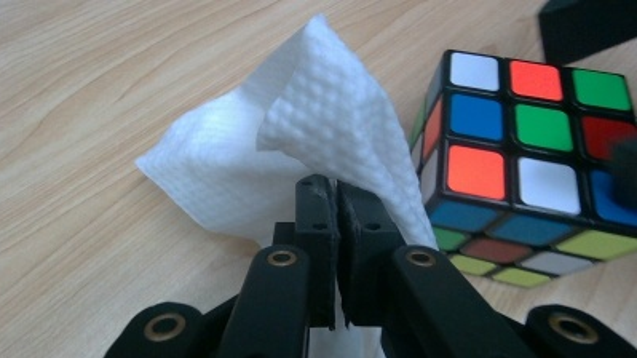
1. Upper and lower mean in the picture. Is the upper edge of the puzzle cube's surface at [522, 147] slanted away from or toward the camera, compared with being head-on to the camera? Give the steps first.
Normal (right, down, forward): [0.00, -0.47, -0.88]
Result: away
